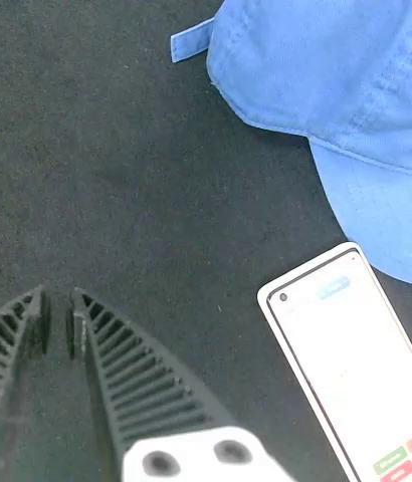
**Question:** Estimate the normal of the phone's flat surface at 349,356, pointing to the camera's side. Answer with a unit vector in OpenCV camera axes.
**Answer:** x=0.33, y=-0.09, z=-0.94

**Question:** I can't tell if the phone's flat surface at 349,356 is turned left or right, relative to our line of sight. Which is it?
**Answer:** Right

